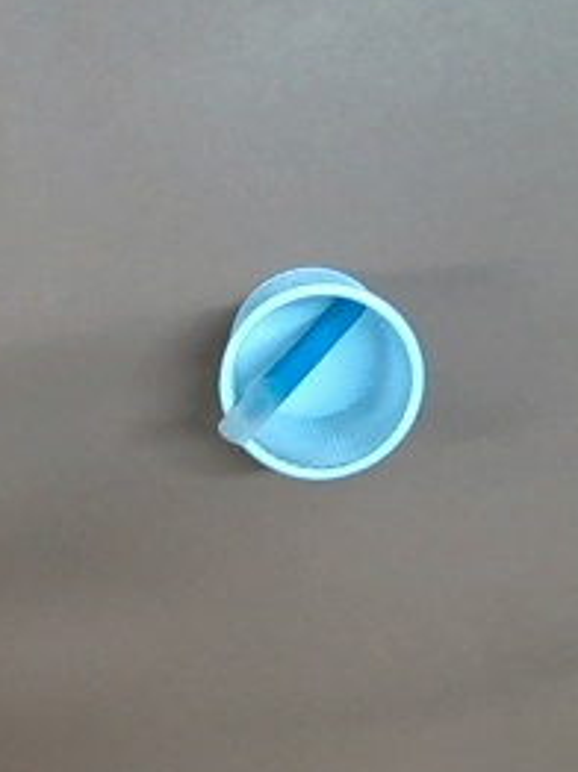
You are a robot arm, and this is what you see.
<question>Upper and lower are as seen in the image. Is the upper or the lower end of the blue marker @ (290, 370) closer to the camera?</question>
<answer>lower</answer>
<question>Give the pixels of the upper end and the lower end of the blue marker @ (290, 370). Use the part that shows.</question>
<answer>(356, 300) and (226, 438)</answer>
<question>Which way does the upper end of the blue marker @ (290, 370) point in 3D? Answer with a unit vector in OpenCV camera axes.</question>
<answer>[0.45, -0.49, 0.74]</answer>
